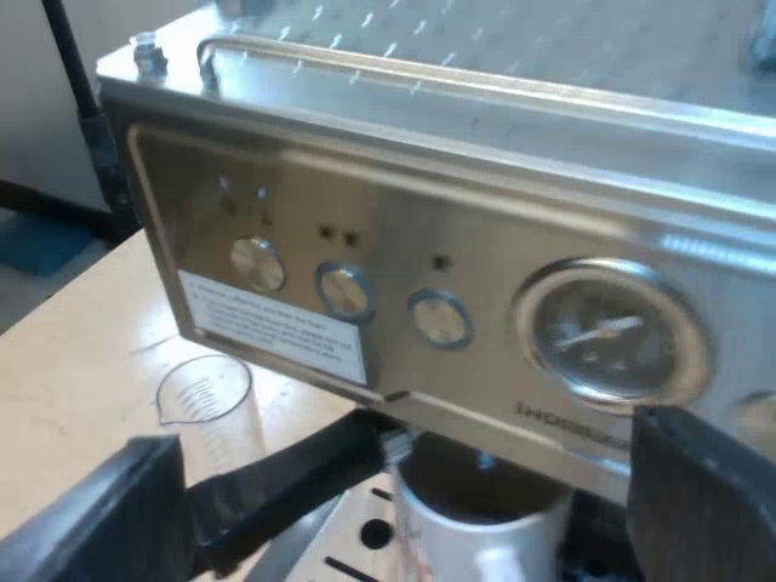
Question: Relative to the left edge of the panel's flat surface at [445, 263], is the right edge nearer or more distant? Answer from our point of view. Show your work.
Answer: Normal (right, down, forward): x=-0.46, y=0.56, z=-0.69
Result: Nearer

